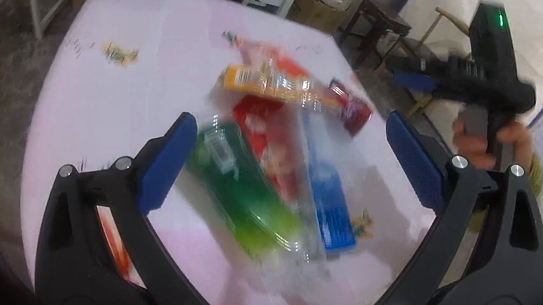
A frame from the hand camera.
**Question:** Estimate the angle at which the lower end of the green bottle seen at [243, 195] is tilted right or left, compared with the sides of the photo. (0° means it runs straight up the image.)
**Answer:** Right by 32°

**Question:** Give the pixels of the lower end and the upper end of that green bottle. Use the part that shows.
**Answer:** [289, 259] and [205, 125]

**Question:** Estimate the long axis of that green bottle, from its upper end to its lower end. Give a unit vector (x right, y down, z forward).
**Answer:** [0.51, 0.85, -0.11]

